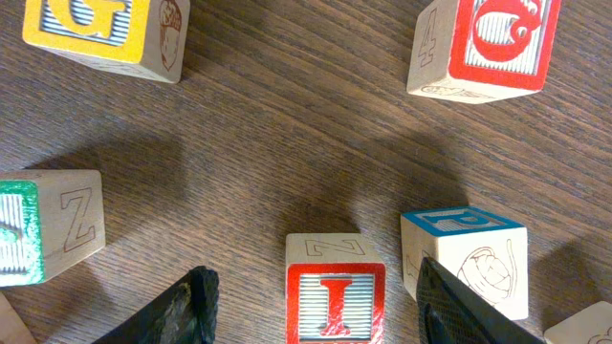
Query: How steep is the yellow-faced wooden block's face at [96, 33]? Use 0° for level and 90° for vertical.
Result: 4 degrees
